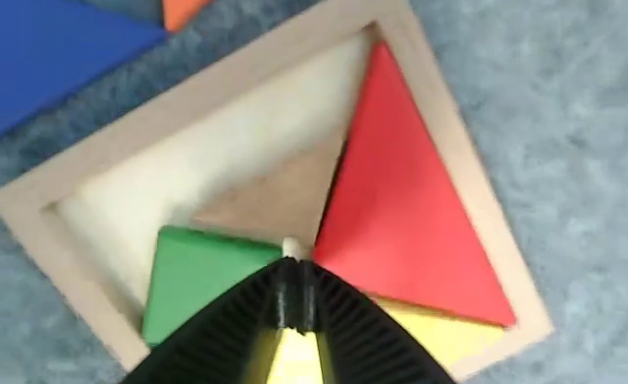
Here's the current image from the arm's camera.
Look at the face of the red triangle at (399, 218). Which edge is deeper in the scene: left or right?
right
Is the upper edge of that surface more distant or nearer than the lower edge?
nearer
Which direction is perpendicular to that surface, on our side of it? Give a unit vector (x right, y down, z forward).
[0.08, 0.25, -0.96]
